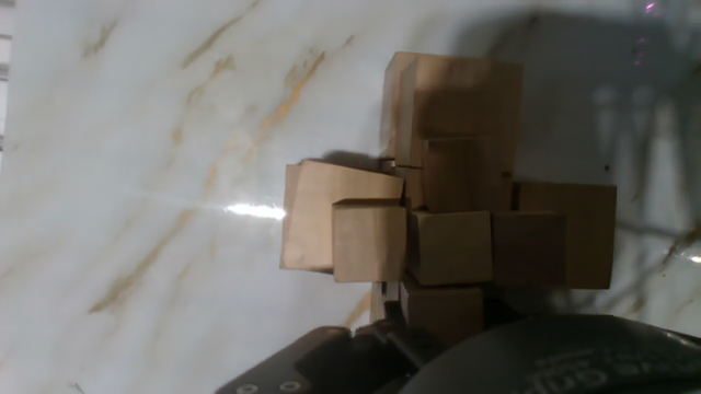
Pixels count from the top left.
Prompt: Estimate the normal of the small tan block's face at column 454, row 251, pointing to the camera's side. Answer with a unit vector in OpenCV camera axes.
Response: [0.05, 0.03, -1.00]

